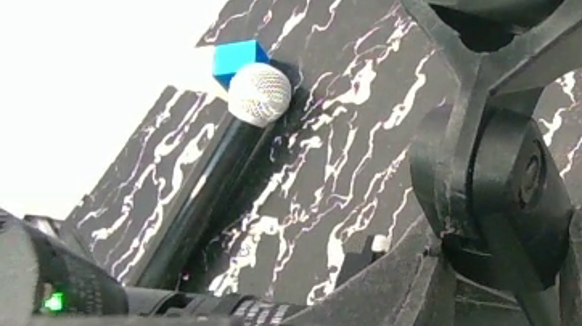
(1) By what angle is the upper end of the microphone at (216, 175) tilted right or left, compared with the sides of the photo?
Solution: 30° right
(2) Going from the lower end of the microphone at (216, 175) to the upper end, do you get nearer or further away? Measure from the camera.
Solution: nearer
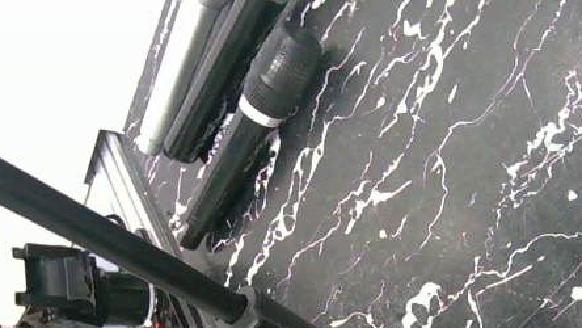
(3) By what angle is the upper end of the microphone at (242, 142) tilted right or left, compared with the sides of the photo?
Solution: 29° right
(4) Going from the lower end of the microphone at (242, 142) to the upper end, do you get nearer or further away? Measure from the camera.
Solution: nearer
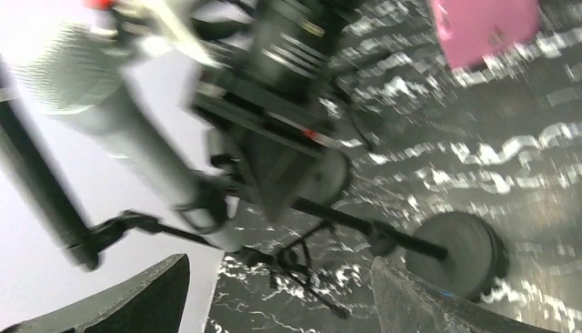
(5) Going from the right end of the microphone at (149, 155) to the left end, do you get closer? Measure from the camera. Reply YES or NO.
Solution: YES
